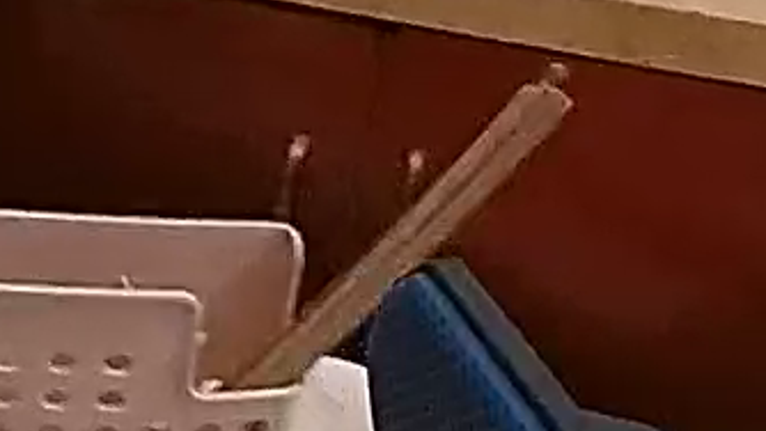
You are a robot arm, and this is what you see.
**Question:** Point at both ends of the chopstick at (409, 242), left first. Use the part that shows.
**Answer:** (240, 401) and (569, 74)

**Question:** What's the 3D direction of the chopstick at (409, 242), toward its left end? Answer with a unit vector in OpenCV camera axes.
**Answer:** (-0.68, 0.68, 0.27)

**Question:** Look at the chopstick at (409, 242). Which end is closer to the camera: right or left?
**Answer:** right

